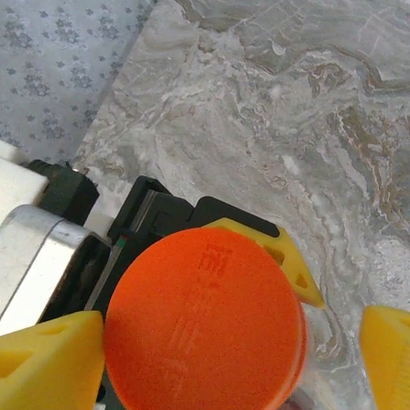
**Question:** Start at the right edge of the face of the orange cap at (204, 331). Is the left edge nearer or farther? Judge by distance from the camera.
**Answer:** farther

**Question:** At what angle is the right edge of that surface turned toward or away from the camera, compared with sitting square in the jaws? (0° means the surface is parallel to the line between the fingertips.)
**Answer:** 7 degrees toward the camera

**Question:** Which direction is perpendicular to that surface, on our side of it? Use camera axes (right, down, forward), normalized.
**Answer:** (-0.20, -0.38, -0.90)

